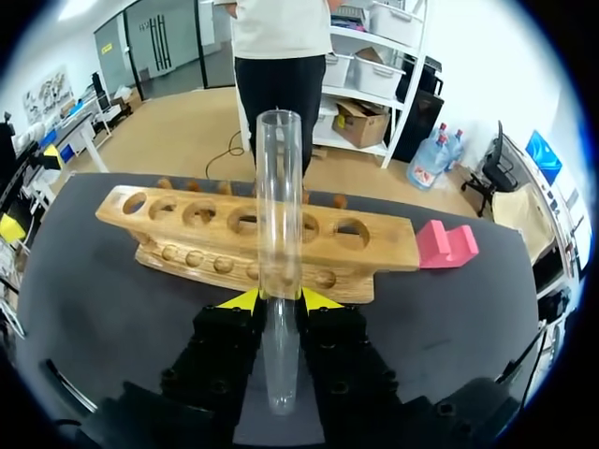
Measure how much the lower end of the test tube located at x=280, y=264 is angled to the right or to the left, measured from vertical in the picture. 0°
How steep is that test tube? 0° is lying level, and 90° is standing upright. 29°
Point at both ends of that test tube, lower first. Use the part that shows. x=281, y=414 and x=281, y=109
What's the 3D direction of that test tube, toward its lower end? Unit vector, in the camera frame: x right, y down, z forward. (0.00, 1.00, -0.09)
